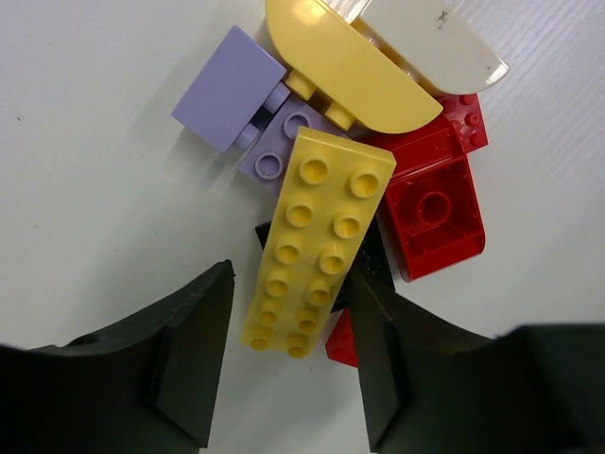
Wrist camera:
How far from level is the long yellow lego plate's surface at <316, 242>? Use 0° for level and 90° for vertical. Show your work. Normal (right, down, forward): x=0.00, y=0.46, z=-0.89
Up: x=0.08, y=0.29, z=-0.95
Result: 11 deg
